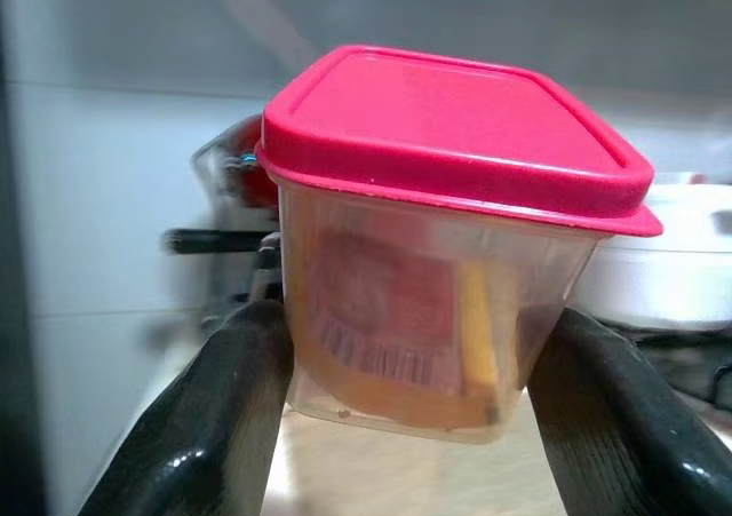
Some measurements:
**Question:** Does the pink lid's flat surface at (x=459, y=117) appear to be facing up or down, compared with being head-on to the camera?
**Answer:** Up.

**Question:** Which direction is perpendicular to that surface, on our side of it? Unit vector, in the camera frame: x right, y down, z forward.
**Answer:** x=0.10, y=-0.85, z=-0.52

